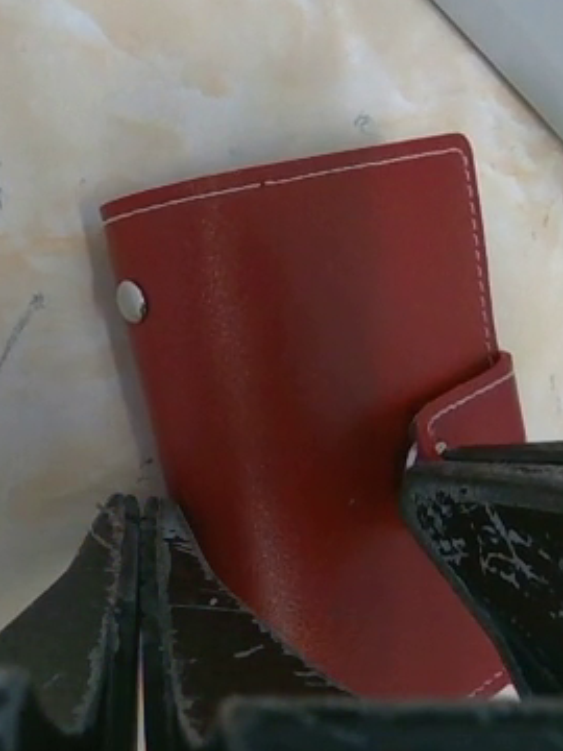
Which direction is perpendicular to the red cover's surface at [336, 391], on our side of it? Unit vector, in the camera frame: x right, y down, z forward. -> (0.55, -0.01, -0.83)
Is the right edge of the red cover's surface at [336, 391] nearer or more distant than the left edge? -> more distant
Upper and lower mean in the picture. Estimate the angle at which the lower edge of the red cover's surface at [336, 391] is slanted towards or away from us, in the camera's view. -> 0 deg
